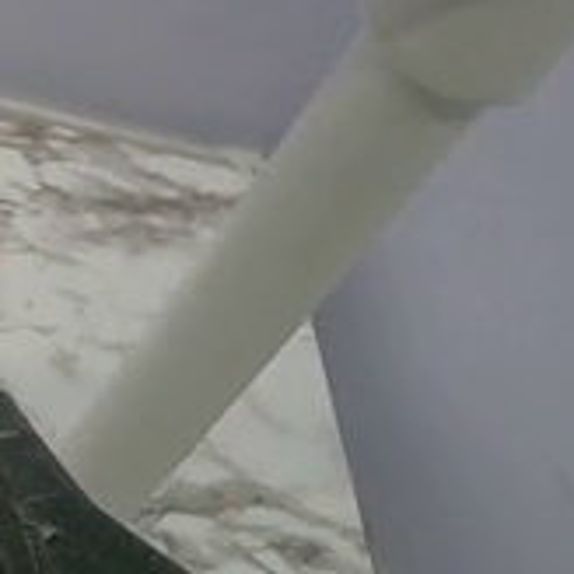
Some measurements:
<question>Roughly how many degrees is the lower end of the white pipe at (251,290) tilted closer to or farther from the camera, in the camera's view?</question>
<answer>41° farther from the camera</answer>
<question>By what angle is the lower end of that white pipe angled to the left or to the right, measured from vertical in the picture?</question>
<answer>38° to the left</answer>
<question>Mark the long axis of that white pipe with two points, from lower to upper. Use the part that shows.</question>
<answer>(89,496) and (419,74)</answer>
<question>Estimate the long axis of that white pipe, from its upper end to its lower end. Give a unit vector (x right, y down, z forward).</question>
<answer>(-0.48, 0.62, 0.62)</answer>
